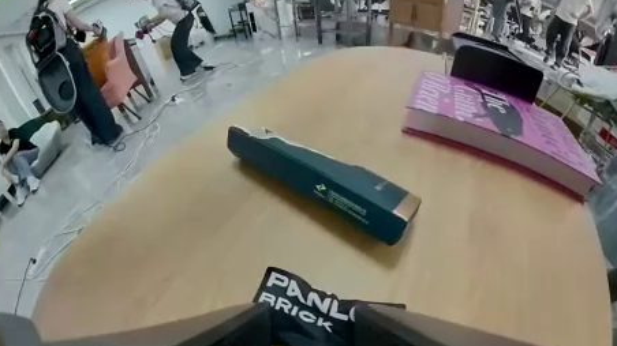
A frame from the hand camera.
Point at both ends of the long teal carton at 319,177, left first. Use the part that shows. 225,136 and 411,222
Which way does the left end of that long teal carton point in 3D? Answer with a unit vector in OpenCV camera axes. [-0.79, -0.36, 0.49]
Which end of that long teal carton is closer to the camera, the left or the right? the right end
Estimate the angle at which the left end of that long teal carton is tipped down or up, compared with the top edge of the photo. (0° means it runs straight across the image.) up by 25 degrees
